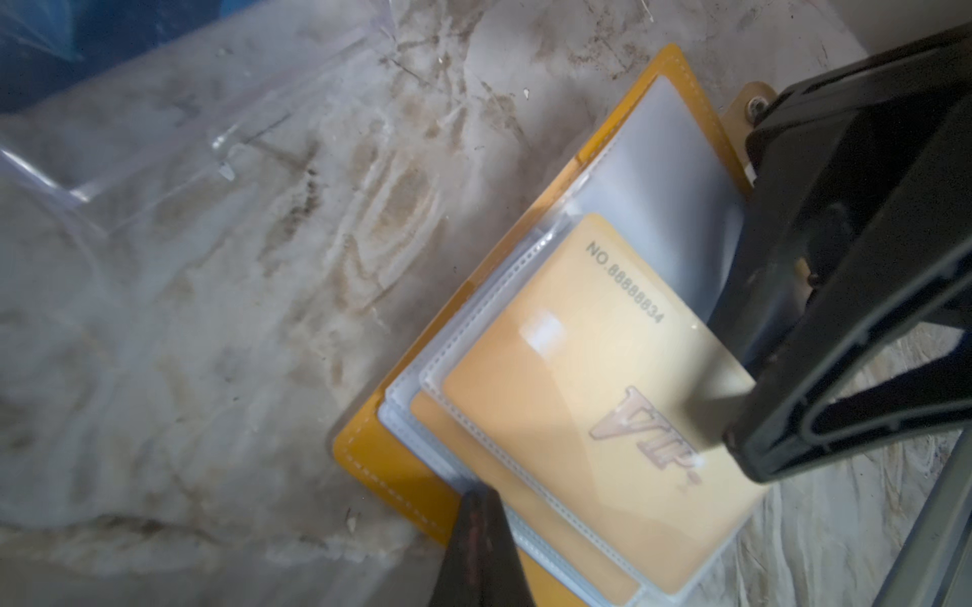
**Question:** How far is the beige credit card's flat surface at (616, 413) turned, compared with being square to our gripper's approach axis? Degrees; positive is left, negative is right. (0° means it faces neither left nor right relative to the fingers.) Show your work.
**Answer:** Normal (right, down, forward): [0.08, 0.03, -1.00]
Fingers: [-0.03, -0.41, 0.91]
Result: -3

